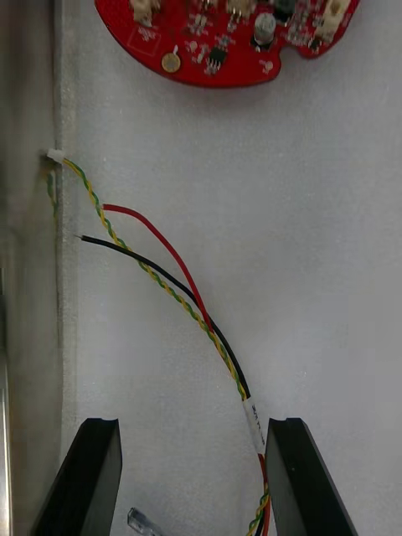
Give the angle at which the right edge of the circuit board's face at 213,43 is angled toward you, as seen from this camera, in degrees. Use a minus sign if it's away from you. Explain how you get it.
Normal (right, down, forward): (-0.09, 0.10, -0.99)
Result: 4
